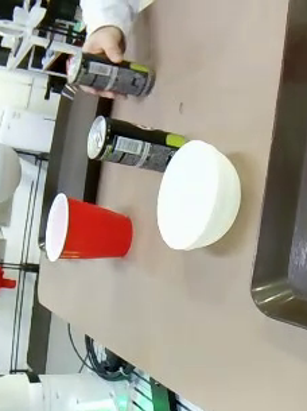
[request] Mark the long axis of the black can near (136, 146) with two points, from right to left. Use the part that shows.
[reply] (183, 155) and (88, 137)
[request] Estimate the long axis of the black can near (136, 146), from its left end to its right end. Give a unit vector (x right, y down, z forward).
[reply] x=0.91, y=0.14, z=0.39
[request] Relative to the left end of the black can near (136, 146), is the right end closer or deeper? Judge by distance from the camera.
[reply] Deeper
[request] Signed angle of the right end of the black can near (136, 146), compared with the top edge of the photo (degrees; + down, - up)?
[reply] 11
